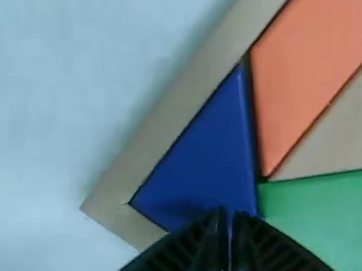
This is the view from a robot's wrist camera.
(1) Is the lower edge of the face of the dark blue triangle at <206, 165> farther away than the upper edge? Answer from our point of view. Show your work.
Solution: Normal (right, down, forward): (-0.17, 0.12, -0.98)
Result: Yes.
